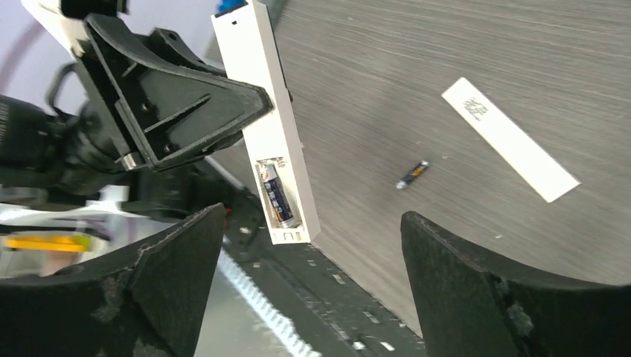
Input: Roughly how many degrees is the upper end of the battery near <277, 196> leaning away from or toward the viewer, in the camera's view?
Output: toward by 11 degrees
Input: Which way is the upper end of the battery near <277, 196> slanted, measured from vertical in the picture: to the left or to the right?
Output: left
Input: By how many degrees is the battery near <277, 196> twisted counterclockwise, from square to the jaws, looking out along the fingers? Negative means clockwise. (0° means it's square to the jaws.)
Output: 24
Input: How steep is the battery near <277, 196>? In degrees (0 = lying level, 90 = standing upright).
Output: 28 degrees
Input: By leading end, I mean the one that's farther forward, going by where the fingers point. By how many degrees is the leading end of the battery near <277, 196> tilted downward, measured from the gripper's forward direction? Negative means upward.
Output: -50
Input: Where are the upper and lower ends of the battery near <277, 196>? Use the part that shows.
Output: <265, 164> and <289, 228>
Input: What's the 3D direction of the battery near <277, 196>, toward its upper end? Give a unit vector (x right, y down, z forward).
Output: (-0.32, -0.93, -0.17)
